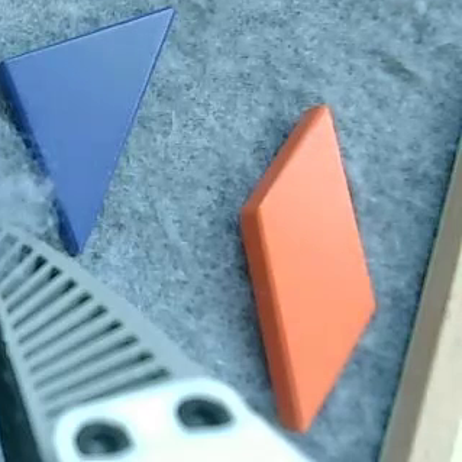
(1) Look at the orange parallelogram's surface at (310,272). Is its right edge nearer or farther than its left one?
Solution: Farther.
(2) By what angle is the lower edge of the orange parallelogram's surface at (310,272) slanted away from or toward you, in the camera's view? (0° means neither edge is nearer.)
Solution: Toward by 1°.
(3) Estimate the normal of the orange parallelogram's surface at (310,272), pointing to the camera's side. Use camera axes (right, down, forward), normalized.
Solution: x=0.49, y=-0.06, z=-0.87
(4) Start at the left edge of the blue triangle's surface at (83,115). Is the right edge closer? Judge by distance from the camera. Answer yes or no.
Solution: No.
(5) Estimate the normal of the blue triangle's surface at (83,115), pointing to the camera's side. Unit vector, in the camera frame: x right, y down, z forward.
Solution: x=0.46, y=-0.06, z=-0.89
